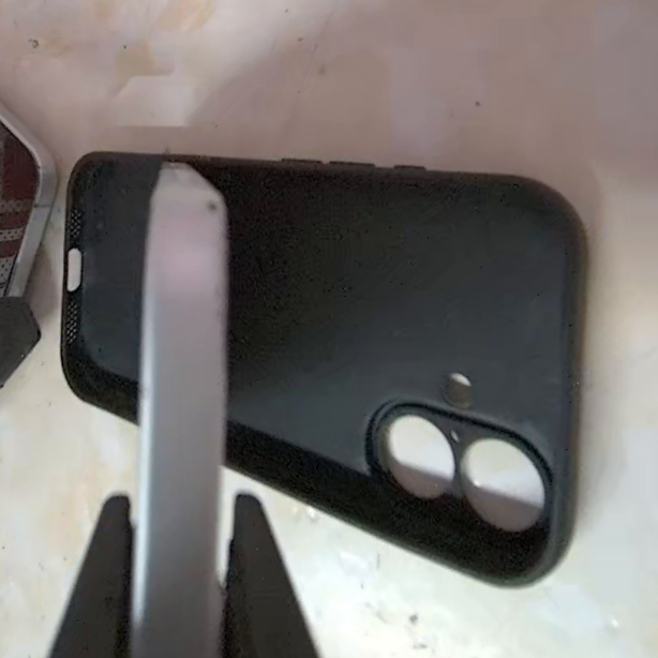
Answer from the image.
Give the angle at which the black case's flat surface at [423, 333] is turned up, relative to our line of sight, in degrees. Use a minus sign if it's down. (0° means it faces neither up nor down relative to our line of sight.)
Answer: -16
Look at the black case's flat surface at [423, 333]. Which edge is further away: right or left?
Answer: Left
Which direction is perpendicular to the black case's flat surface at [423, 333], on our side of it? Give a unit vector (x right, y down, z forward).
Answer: [-0.50, 0.24, -0.83]
